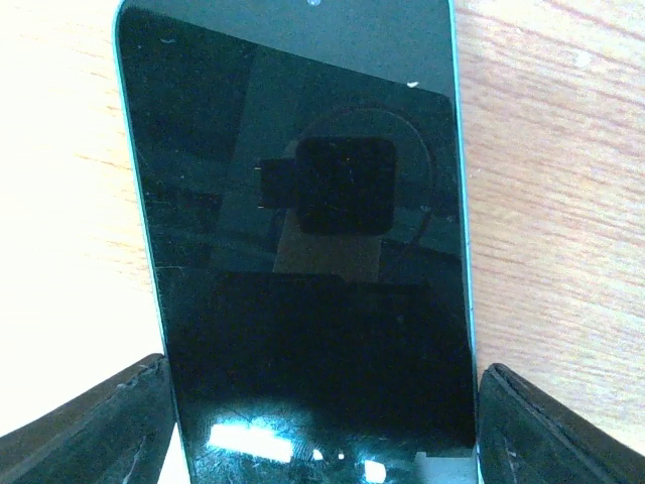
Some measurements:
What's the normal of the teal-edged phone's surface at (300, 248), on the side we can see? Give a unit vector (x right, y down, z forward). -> (0.00, 0.13, -0.99)
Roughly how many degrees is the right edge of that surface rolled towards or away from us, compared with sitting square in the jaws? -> 1 degree away
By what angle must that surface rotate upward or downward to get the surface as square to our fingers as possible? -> turn it 21 degrees down
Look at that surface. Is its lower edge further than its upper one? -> yes
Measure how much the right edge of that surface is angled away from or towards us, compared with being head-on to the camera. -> 3 degrees towards
